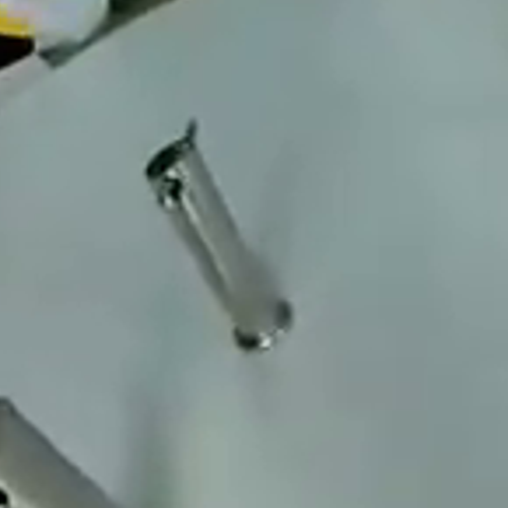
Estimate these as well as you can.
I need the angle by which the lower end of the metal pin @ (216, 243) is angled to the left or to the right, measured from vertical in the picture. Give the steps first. Ends: lower (274, 341); upper (162, 145)
Result: right by 30°
